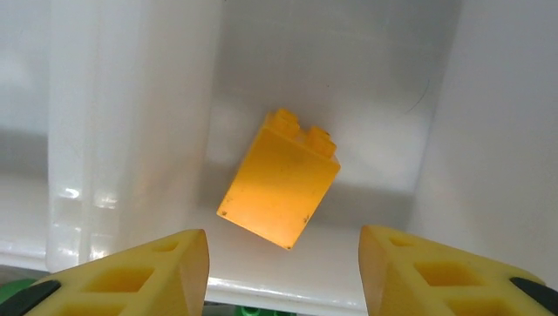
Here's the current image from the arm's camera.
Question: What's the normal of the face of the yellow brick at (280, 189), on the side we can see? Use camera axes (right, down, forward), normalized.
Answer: (-0.01, 0.30, -0.95)

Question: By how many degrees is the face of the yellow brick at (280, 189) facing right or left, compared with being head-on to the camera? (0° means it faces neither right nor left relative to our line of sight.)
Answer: Left by 1°

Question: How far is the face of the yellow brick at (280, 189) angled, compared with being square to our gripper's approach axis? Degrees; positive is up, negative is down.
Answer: 15

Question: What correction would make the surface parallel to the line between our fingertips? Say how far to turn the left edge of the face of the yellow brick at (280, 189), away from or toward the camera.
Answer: Turn it toward the camera by 1°

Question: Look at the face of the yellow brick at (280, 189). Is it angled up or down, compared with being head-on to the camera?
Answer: Down

